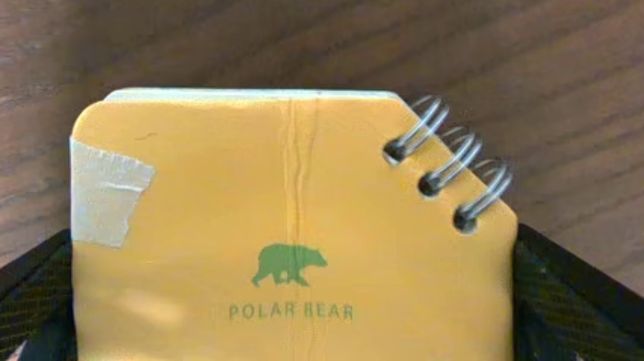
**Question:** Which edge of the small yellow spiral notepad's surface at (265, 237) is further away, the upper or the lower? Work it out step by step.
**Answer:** Normal (right, down, forward): (0.07, 0.12, -0.99)
Result: the lower edge

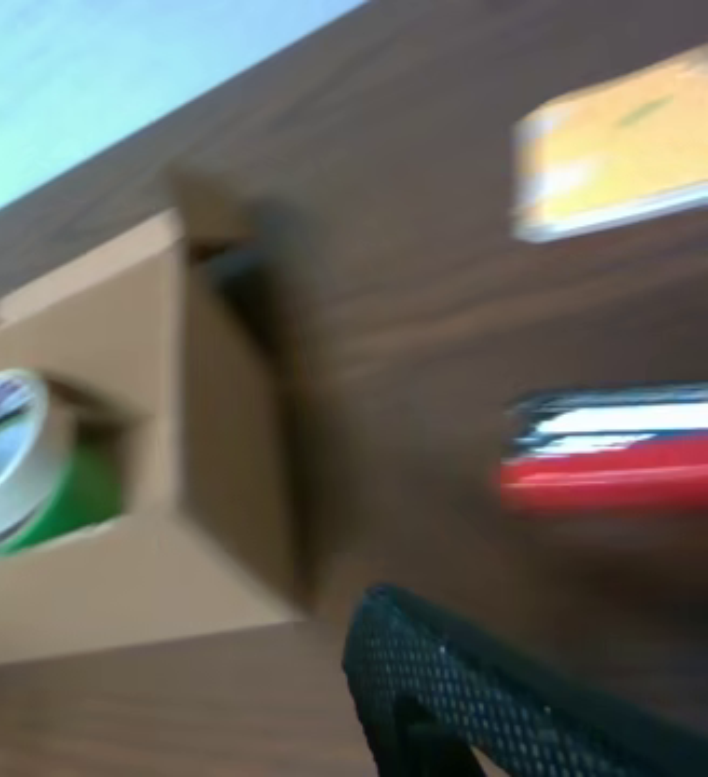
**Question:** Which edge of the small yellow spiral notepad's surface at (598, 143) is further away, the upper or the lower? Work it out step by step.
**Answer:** Normal (right, down, forward): (-0.36, -0.53, -0.77)
Result: the upper edge

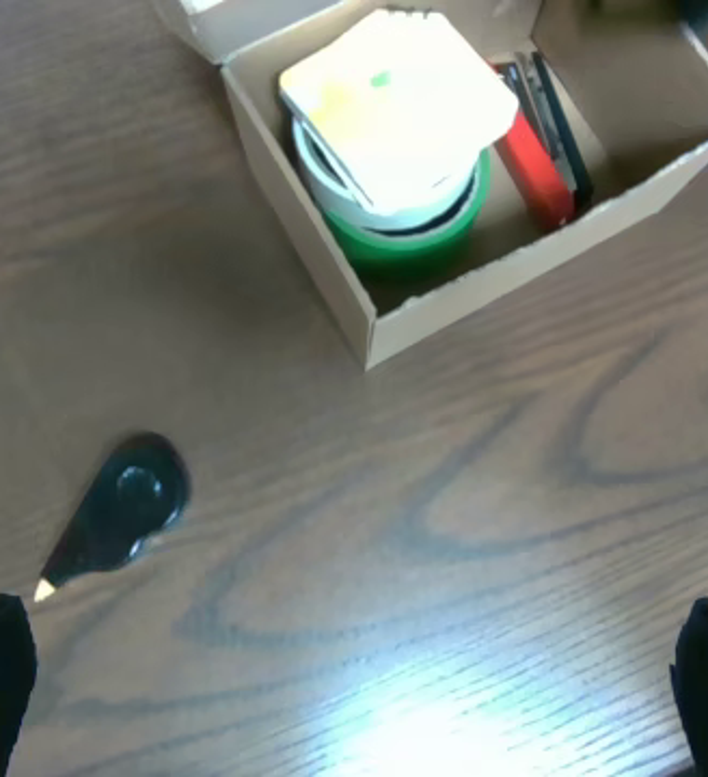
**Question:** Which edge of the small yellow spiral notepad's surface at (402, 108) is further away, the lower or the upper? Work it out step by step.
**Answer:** Normal (right, down, forward): (-0.06, -0.21, -0.97)
Result: the upper edge

